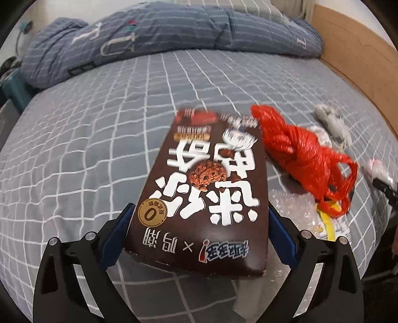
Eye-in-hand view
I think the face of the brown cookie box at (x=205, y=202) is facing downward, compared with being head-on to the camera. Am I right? No
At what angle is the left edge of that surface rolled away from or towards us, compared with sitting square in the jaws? 3° away
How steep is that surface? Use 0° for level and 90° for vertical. 4°
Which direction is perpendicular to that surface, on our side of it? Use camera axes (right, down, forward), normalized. (-0.03, -0.64, -0.77)
